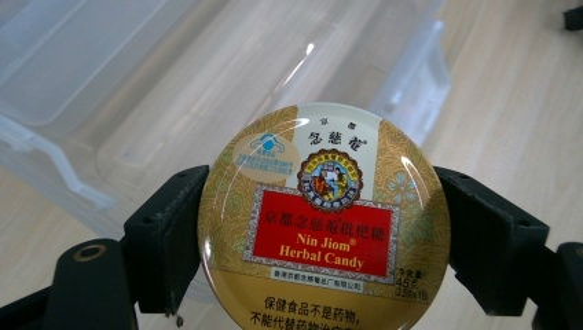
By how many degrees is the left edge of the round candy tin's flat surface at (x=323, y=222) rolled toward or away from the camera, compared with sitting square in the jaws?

Away from the camera by 1°

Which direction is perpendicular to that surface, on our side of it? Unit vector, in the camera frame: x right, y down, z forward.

x=-0.01, y=-0.16, z=-0.99

